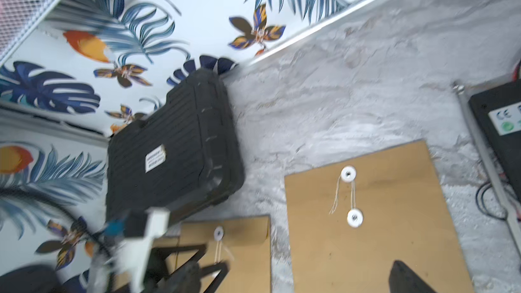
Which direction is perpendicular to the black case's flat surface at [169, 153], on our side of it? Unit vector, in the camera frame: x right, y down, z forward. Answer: (-0.56, -0.26, -0.79)
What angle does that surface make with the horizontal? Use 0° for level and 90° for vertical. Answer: 1°
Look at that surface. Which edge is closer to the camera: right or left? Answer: right
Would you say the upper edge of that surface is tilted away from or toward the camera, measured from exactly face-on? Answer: away
